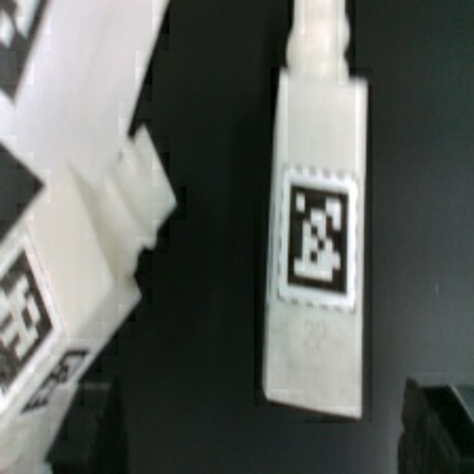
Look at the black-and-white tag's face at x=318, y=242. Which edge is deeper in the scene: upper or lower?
Upper
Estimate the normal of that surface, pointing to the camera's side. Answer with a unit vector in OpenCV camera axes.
(-0.03, -0.17, -0.99)
